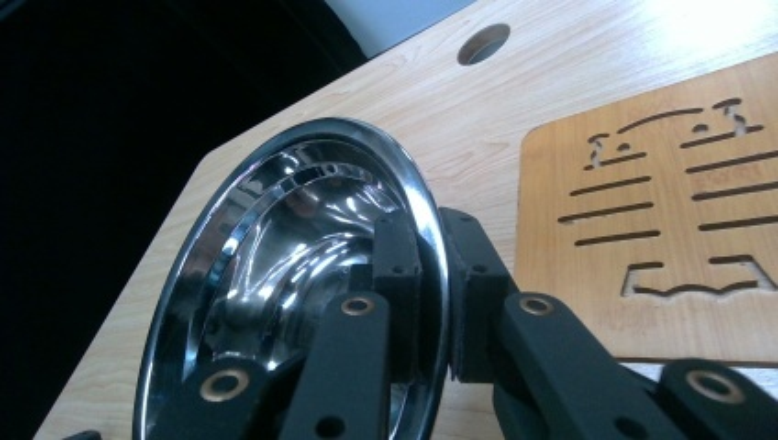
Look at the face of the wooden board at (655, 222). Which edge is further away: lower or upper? the upper edge
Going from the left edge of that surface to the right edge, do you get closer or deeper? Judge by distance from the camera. closer
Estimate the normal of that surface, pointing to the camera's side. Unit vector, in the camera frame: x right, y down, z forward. x=-0.59, y=-0.53, z=-0.61
